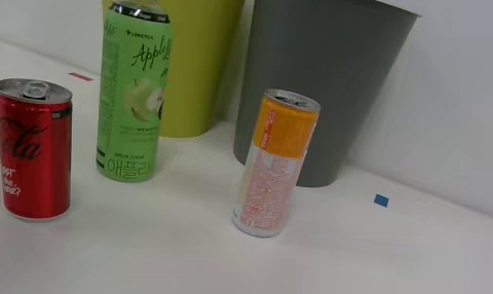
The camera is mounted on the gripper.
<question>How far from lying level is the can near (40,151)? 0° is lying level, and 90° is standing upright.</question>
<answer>87 degrees</answer>
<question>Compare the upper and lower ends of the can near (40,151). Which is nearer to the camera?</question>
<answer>the upper end</answer>
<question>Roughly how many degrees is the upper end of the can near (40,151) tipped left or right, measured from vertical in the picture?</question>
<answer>right by 1 degree</answer>
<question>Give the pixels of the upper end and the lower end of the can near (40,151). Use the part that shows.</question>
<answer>(42,81) and (39,219)</answer>
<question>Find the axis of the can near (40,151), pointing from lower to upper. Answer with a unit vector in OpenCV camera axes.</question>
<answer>(0.28, -0.90, -0.33)</answer>
